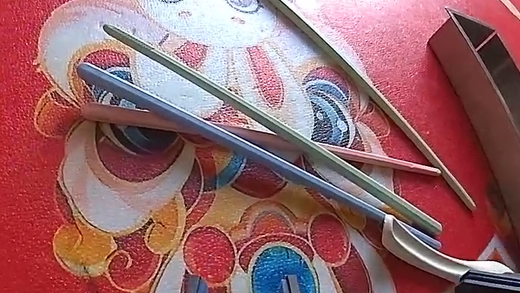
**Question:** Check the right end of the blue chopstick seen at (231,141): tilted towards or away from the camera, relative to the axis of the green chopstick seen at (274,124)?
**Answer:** away

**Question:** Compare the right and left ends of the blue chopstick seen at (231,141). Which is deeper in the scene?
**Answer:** right

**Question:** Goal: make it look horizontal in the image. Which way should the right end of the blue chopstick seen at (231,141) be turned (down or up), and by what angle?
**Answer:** turn it 26° up

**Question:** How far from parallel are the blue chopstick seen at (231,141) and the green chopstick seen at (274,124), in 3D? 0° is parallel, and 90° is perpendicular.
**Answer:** 10°

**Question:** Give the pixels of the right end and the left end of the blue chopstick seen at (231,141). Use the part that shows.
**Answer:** (385,219) and (76,67)

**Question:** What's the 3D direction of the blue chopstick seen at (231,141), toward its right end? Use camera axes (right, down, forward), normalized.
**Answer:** x=0.87, y=0.43, z=0.24

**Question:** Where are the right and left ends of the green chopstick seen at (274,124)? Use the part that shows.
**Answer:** (439,233) and (103,25)

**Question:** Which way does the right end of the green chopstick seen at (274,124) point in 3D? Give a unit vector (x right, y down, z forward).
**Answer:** x=0.85, y=0.52, z=0.09

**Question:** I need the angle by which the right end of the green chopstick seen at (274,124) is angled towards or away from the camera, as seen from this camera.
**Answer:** 7° away

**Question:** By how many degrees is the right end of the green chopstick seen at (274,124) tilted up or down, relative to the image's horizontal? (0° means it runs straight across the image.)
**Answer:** 32° down

